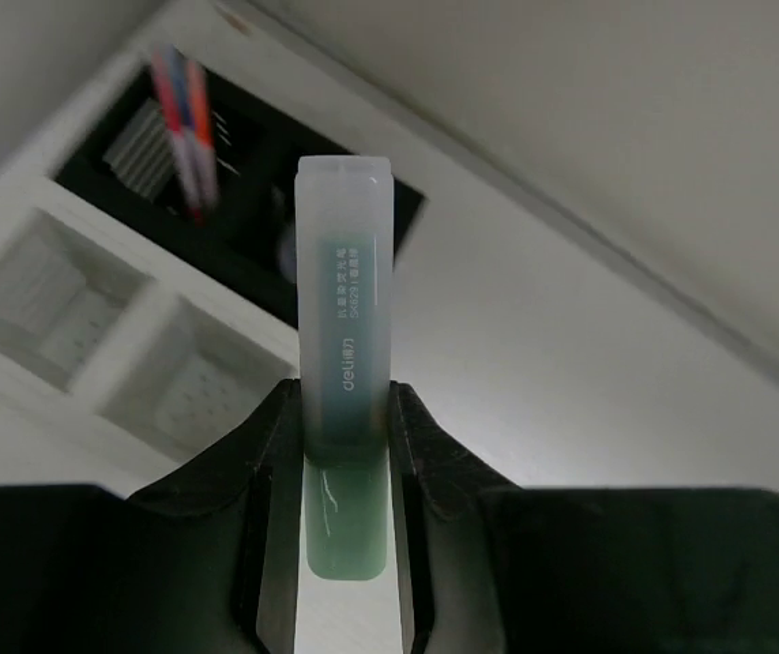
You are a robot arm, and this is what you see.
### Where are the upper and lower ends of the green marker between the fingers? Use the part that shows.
[341, 157] and [351, 579]

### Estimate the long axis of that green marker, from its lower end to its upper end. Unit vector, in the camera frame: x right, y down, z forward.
x=0.00, y=-0.96, z=-0.27

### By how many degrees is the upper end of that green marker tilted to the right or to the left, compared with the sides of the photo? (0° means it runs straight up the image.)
left by 1°

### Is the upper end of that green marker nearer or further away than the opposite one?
nearer

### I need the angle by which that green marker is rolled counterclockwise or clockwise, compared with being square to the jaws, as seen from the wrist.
0°

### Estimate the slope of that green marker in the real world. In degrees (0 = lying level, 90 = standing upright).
29°

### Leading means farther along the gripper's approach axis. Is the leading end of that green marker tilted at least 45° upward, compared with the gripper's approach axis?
yes

